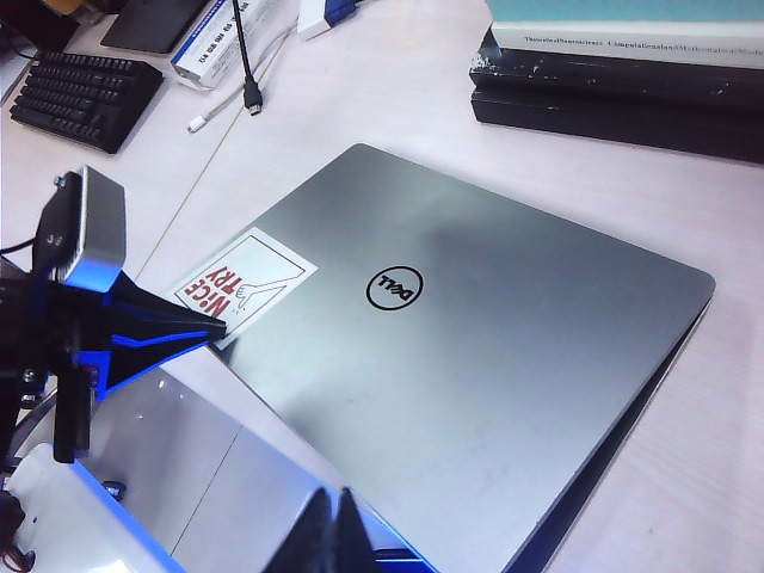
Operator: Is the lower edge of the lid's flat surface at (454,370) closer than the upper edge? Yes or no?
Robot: yes
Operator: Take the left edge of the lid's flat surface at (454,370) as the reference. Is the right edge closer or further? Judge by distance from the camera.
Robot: closer
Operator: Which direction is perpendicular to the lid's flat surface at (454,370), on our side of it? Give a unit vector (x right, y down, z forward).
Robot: (-0.24, -0.64, -0.73)
